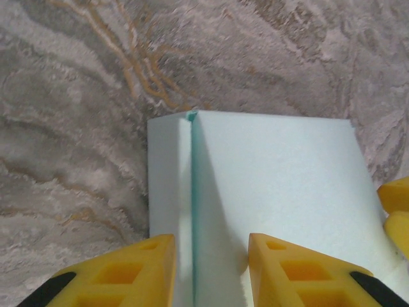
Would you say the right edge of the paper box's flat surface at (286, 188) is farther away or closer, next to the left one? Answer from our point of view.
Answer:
Farther away
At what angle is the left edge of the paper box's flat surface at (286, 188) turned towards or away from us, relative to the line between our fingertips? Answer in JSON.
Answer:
{"direction": "towards", "degrees": 34}
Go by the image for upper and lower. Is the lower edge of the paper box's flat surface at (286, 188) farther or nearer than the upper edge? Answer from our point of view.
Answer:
Nearer
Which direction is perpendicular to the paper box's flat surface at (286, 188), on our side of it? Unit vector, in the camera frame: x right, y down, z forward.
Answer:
x=0.54, y=-0.29, z=-0.79
